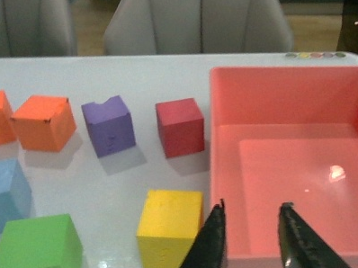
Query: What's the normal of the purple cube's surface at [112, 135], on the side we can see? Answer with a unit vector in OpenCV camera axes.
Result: [0.41, 0.59, -0.70]
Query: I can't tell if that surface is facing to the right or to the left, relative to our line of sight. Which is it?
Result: to the right
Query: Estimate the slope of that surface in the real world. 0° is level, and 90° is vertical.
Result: 86 degrees
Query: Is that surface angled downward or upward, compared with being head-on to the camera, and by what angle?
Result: downward by 38 degrees
